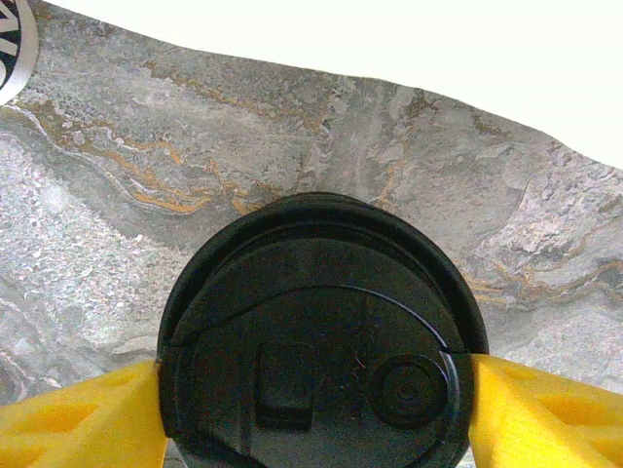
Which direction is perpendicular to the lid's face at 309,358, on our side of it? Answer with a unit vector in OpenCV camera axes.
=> [-0.03, 0.02, -1.00]
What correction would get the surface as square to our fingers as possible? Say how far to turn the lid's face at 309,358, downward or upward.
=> Turn it downward by 24°
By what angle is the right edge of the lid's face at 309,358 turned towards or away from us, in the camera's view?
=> Towards us by 2°
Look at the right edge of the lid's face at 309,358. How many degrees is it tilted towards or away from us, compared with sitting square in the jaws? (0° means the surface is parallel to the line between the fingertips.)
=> Towards us by 1°
